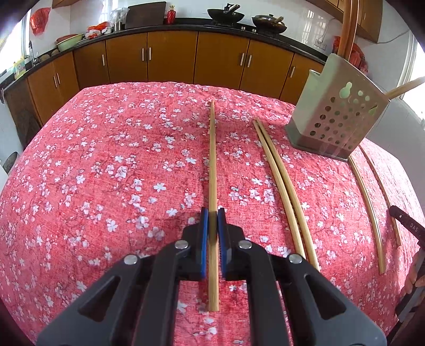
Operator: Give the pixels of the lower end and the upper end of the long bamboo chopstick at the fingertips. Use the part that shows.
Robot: <213, 311> and <212, 99>
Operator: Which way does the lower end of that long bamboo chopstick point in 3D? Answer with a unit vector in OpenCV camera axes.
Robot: (0.00, 0.78, -0.63)
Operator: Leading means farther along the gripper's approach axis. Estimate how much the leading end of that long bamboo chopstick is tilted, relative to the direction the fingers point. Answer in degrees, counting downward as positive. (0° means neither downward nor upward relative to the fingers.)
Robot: -36
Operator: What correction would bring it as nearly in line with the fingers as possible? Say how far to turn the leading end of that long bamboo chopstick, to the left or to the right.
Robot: 0 deg
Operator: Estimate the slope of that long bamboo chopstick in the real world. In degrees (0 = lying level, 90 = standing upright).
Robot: 0 deg
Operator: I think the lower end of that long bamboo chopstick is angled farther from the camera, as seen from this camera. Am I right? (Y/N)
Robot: N
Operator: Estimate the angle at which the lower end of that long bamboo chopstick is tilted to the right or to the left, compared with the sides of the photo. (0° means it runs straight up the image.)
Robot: 0 deg
